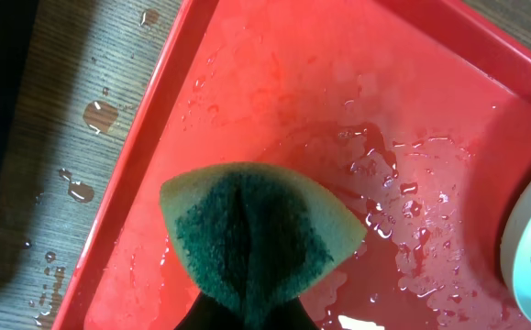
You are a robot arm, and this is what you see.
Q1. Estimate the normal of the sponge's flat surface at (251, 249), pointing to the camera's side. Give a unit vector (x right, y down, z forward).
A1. (0.07, -0.41, -0.91)

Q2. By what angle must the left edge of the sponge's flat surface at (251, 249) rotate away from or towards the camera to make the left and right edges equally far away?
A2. turn it away from the camera by 2°

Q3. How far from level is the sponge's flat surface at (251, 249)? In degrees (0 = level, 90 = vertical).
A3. 39°

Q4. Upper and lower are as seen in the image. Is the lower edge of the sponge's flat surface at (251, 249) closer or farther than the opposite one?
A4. closer

